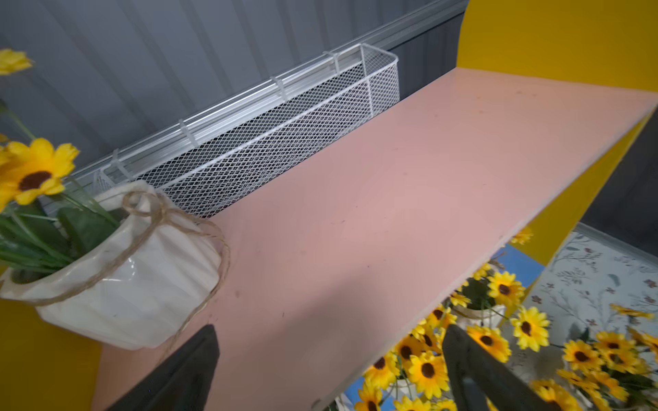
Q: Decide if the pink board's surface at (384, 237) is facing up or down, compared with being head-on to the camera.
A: up
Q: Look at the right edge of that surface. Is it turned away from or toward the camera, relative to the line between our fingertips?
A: toward
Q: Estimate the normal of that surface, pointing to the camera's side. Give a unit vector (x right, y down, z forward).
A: [-0.26, -0.69, -0.68]
